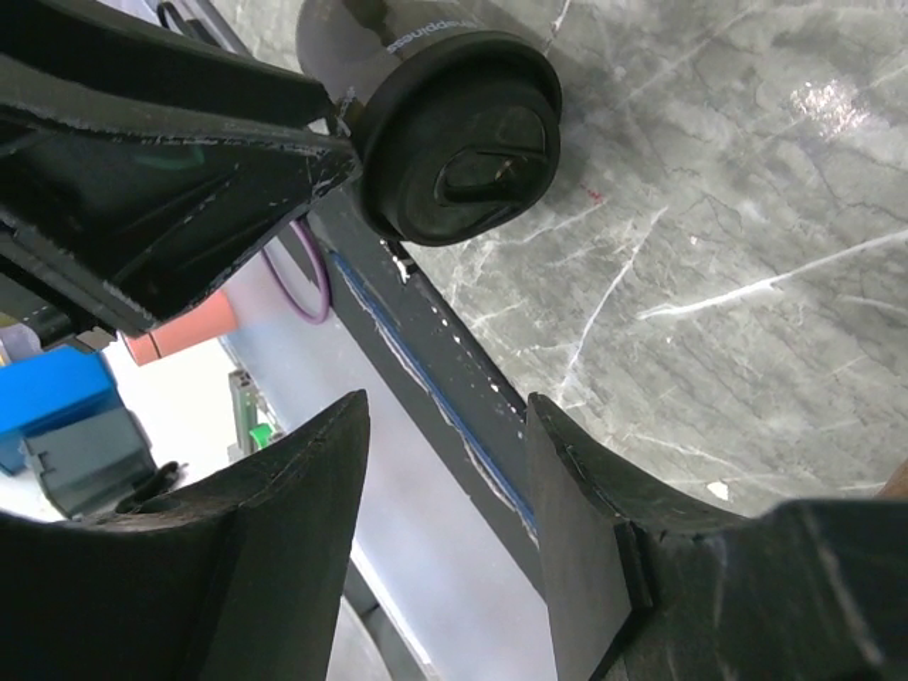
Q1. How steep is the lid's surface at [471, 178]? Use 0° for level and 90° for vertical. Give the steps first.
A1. Normal (right, down, forward): [0.42, 0.74, -0.53]
Up: [-0.76, 0.38, -0.53]
Result: 76°

